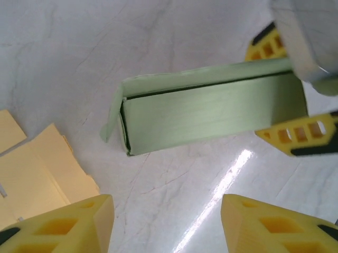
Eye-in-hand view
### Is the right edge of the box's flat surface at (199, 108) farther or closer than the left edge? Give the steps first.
Normal (right, down, forward): [0.26, 0.01, -0.97]
Result: farther

